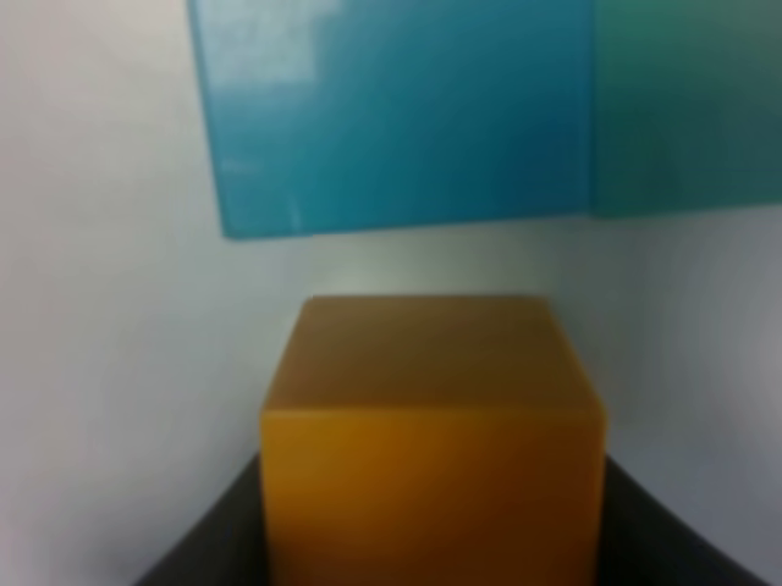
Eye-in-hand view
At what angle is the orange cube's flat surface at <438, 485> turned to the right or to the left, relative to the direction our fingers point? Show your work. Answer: Normal (right, down, forward): x=0.01, y=0.26, z=-0.97
Fingers: x=-0.03, y=-0.38, z=0.92
Result: 1 degree to the left.
